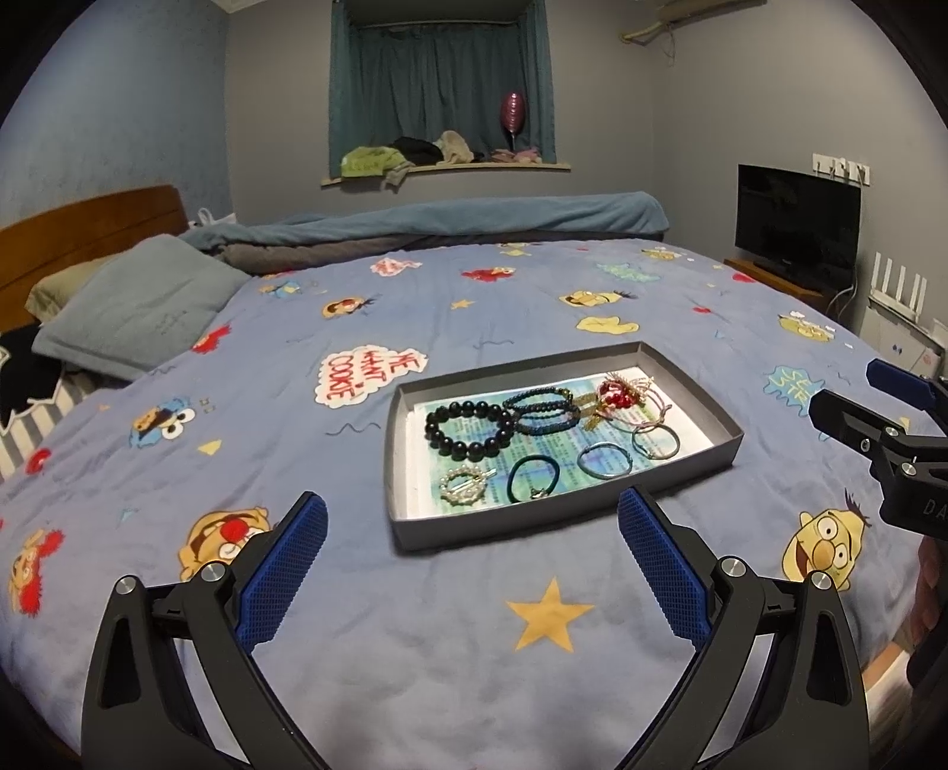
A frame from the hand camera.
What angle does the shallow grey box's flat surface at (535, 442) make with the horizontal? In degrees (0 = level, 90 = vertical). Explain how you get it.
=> Normal (right, down, forward): [-0.10, -0.84, -0.53]
Up: [-0.08, -0.85, -0.53]
Result: 1 degree
